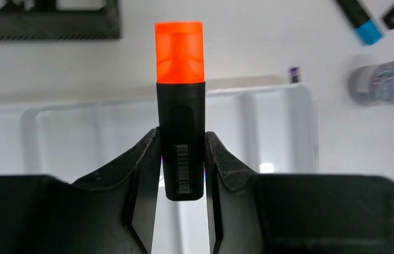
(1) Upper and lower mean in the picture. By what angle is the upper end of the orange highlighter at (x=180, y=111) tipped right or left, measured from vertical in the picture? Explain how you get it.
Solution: Ends: upper (x=176, y=22); lower (x=185, y=200)
Result: 3 degrees left
